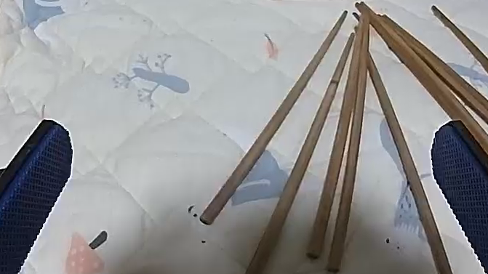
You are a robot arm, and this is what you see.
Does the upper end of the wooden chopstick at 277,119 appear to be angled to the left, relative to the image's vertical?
No

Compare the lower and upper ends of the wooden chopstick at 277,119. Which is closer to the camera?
Lower

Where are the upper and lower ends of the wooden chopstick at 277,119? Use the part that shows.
346,12 and 203,222

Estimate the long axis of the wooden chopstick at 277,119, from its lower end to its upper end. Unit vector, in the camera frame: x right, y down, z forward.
[0.48, -0.67, 0.56]

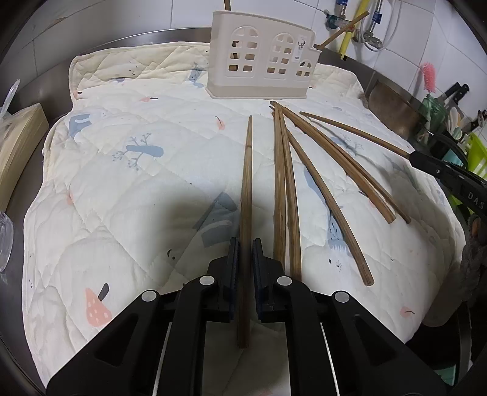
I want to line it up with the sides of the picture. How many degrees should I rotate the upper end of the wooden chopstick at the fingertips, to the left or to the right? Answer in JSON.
{"turn": "left", "degrees": 2}

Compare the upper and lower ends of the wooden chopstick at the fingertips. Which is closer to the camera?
Lower

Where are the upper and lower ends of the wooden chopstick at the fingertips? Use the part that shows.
249,115 and 241,348

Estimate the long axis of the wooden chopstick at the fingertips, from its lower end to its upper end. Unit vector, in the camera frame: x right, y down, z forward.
[0.04, -0.79, 0.62]

